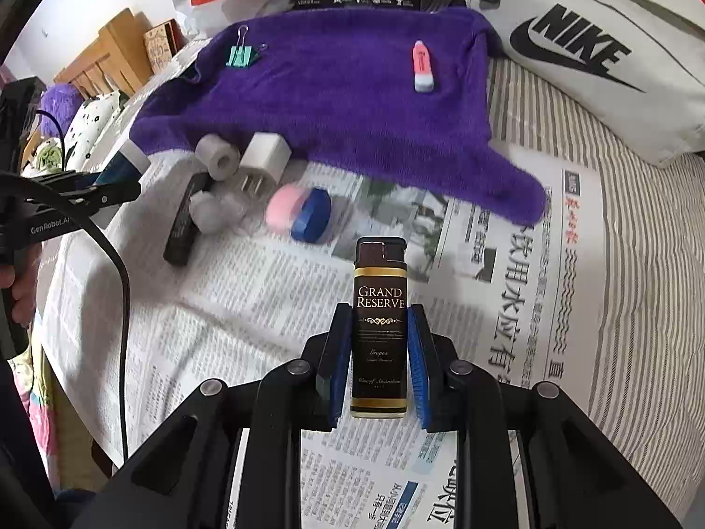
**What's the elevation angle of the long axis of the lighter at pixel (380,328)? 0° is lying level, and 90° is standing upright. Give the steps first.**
Ends: lower (381,418); upper (380,236)
Axis, upper to lower (right, down, forward): [-0.03, 0.94, -0.33]
Up: [-0.13, -0.33, -0.94]
Result: 0 deg

